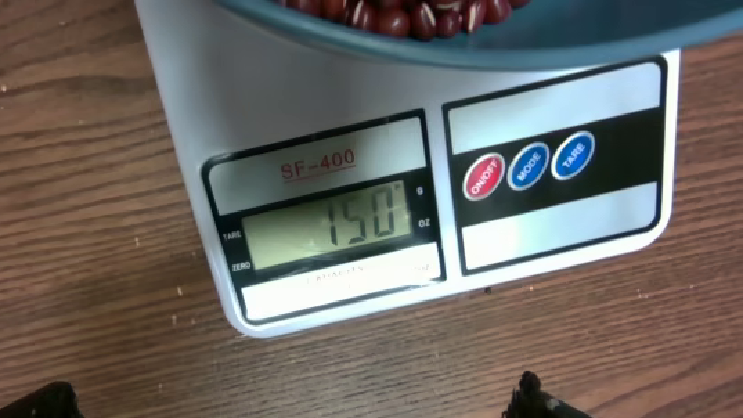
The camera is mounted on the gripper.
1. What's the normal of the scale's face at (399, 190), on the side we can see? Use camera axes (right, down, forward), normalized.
x=0.21, y=0.21, z=-0.96
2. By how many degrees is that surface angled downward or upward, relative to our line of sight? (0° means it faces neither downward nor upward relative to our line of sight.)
10° down
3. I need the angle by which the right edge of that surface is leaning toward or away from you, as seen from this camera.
15° away
